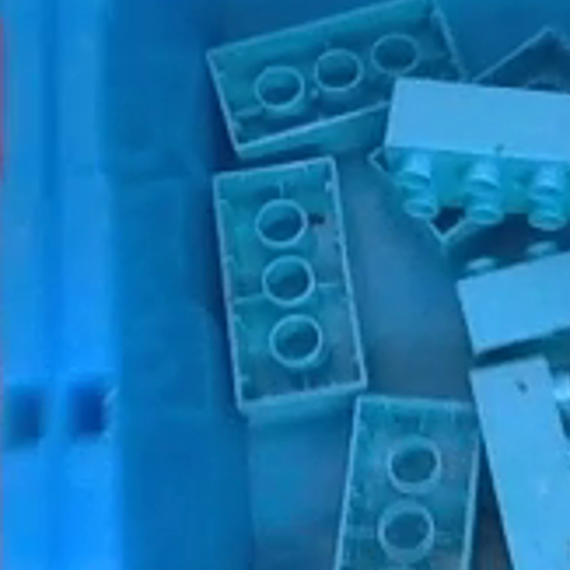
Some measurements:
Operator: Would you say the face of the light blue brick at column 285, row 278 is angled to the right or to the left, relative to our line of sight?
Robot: to the left
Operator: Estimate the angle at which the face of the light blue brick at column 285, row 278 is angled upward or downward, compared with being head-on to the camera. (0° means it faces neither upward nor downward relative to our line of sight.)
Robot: upward by 12°
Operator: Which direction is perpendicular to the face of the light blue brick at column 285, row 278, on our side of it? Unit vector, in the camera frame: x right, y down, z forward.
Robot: [-0.15, -0.20, -0.97]
